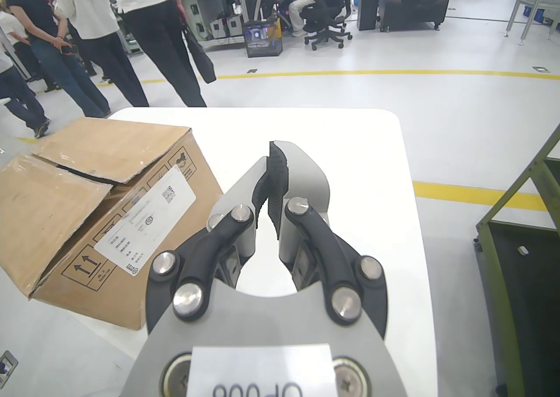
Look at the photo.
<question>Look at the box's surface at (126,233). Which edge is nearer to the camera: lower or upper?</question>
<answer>The upper edge</answer>
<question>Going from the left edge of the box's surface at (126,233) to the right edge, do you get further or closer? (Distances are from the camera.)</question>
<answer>Further</answer>
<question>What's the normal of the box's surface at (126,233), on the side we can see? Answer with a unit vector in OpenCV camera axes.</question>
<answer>x=0.93, y=0.21, z=-0.30</answer>
